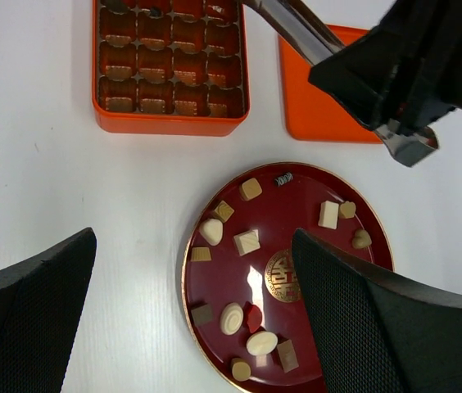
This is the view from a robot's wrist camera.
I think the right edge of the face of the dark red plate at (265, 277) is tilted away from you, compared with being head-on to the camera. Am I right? Yes.
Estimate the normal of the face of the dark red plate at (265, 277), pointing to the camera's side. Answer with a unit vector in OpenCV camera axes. [0.33, -0.14, -0.93]
